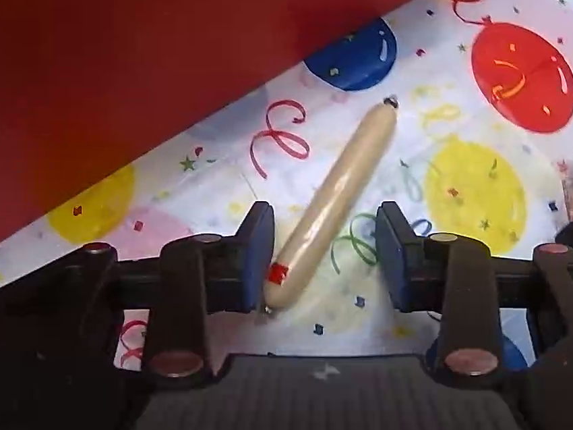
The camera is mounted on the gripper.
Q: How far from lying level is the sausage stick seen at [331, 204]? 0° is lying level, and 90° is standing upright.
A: 1 degree
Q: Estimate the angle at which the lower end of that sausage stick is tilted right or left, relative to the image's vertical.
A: left by 30 degrees
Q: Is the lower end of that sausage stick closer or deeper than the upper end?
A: closer
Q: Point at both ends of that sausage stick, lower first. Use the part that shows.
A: [268, 309] and [392, 97]
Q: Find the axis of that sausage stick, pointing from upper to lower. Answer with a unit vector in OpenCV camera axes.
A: [-0.51, 0.84, -0.19]
